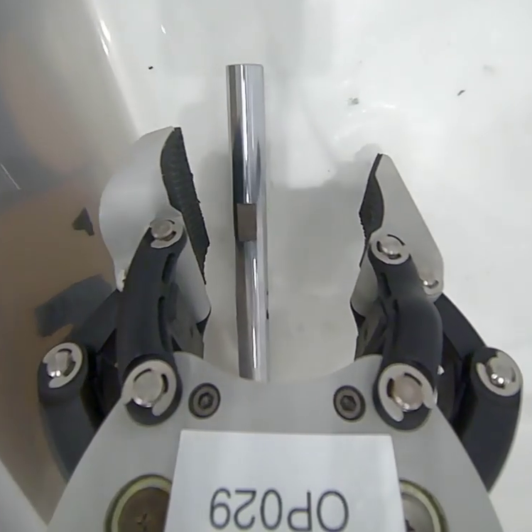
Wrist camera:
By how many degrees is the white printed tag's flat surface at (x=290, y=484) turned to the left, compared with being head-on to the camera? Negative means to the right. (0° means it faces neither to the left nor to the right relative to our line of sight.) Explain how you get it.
Normal (right, down, forward): (0.00, -0.59, -0.80)
Result: -3
